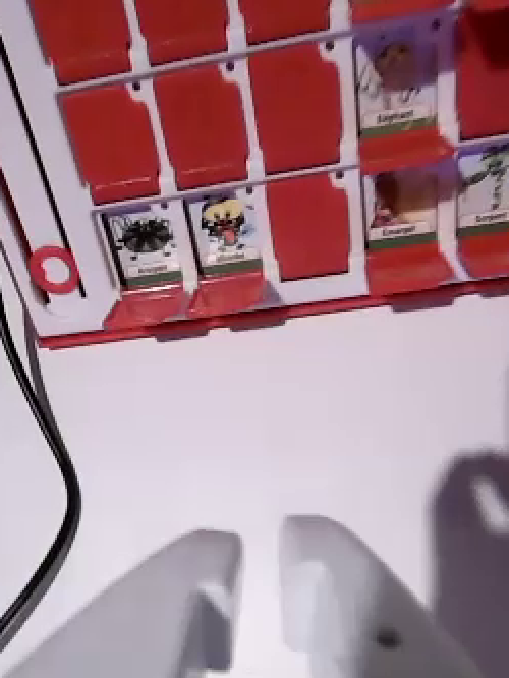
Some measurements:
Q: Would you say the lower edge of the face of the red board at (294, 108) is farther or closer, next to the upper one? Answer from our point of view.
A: Farther.
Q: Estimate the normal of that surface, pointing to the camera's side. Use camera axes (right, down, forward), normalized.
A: [-0.03, 0.47, -0.88]
